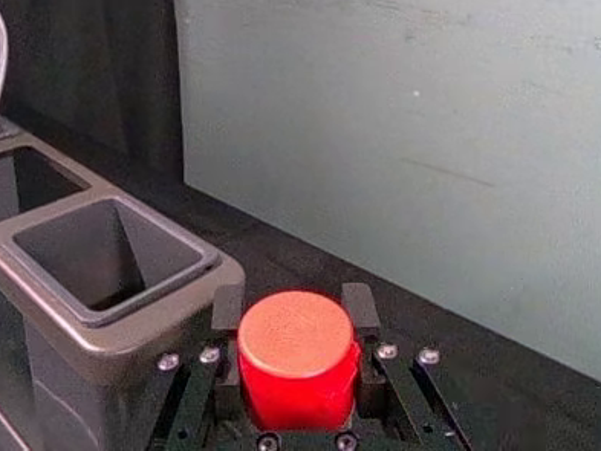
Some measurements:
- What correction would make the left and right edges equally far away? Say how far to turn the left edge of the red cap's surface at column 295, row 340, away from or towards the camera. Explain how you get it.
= Normal (right, down, forward): x=-0.02, y=-0.86, z=-0.51
Result: Turn it 1 degree towards the camera.
